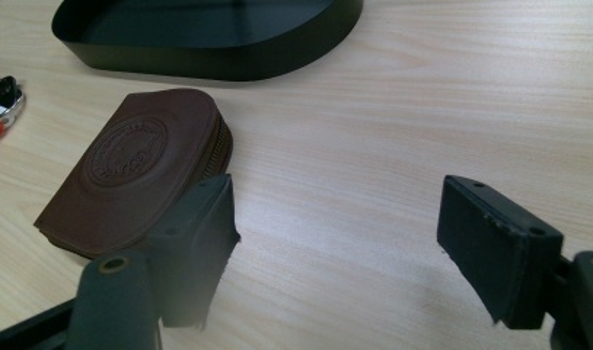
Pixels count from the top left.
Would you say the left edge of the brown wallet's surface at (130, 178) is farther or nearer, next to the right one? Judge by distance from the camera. Farther
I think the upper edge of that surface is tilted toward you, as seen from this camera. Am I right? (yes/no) No
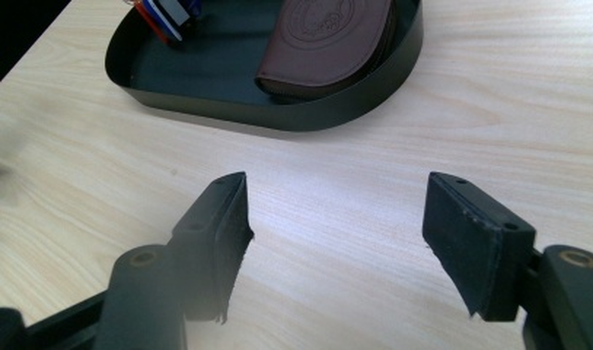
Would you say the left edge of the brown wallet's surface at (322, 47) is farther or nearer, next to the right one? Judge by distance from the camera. Farther
